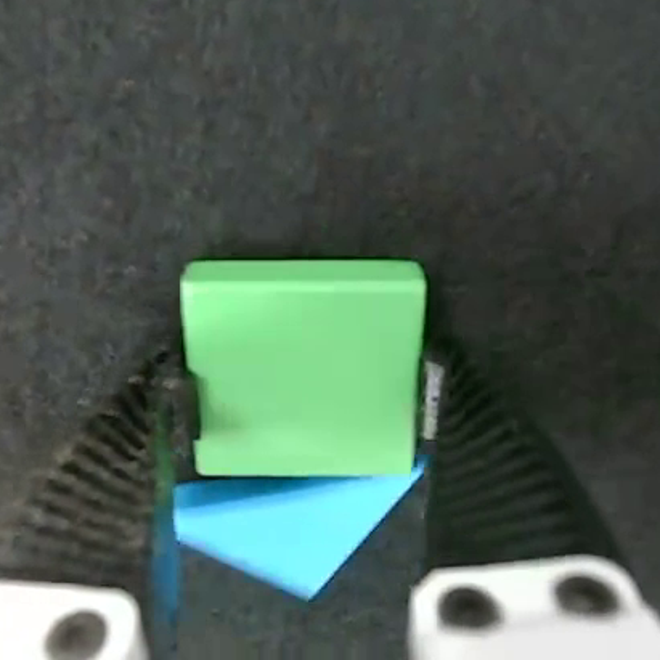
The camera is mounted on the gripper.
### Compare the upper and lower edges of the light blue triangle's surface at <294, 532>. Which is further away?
the lower edge

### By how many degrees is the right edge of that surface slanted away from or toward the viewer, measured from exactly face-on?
3° away from the viewer

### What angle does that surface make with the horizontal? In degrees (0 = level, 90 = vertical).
4°

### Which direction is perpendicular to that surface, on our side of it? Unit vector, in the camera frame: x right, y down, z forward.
(0.07, 0.50, -0.86)

